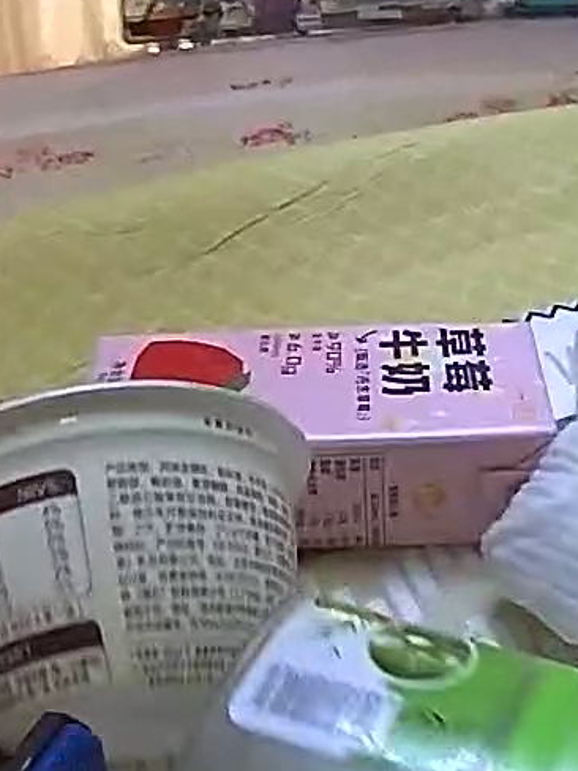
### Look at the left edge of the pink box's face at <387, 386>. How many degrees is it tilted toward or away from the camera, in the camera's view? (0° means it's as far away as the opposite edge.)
away from the camera by 1 degree

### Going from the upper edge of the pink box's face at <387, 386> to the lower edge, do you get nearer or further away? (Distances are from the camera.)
nearer

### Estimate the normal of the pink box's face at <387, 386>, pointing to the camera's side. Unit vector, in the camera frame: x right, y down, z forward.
[-0.08, -0.77, -0.63]

